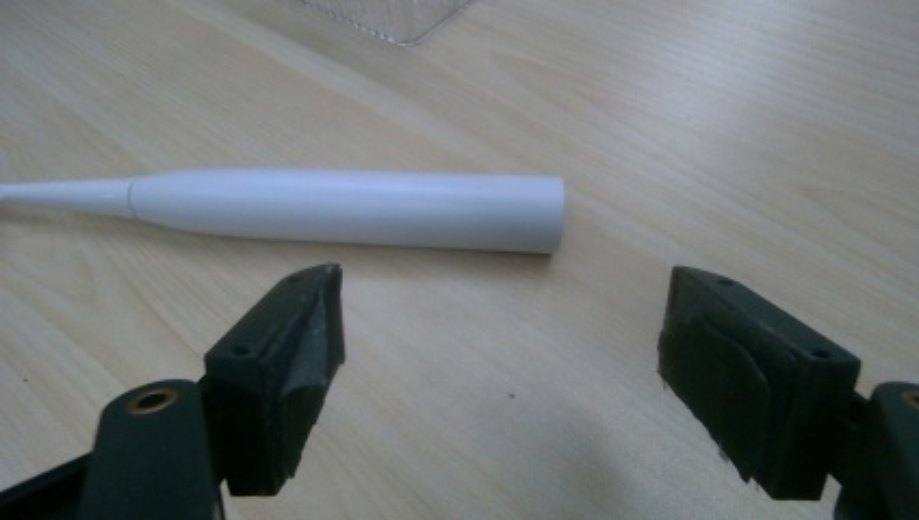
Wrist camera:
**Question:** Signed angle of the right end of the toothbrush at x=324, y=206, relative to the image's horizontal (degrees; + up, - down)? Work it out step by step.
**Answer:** Ends: right x=563, y=212; left x=0, y=197
Result: -2

